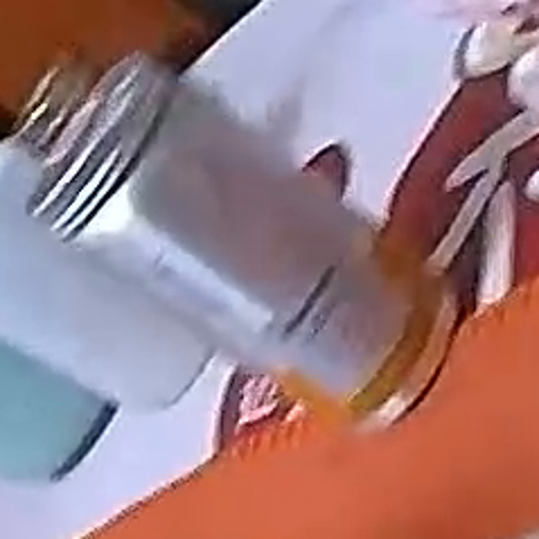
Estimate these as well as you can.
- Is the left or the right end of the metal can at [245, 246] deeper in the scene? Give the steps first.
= Ends: left [73, 99]; right [423, 388]
Axis, right to left (right, down, forward): [-0.75, -0.59, -0.29]
Result: the right end
